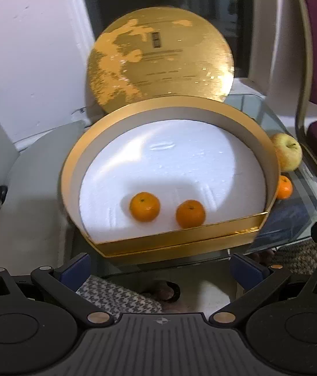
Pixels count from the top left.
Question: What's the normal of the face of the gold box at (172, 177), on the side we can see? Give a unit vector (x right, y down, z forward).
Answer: (-0.12, -0.60, -0.79)

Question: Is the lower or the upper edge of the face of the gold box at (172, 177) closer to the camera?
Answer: Lower

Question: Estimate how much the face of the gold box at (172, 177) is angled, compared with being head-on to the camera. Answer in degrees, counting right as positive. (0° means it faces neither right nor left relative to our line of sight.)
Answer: -5

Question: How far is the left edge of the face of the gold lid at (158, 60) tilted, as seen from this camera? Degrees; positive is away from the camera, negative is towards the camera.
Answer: 1

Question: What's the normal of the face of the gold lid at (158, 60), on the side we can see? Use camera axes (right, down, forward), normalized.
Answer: (-0.02, 0.20, -0.98)

